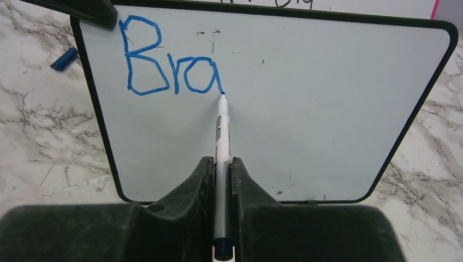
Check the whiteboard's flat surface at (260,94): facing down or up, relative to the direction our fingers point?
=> up
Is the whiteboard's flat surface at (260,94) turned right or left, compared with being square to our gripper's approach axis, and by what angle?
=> 2 degrees right
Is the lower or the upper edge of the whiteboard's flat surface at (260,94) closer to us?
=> upper
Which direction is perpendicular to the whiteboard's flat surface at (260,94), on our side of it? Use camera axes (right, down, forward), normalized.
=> (0.04, 0.56, -0.83)
